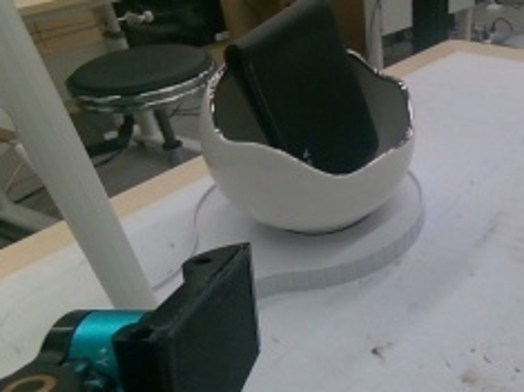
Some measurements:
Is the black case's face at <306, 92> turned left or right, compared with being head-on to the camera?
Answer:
Right.
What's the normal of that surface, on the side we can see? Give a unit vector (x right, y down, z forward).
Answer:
x=0.68, y=-0.07, z=-0.73
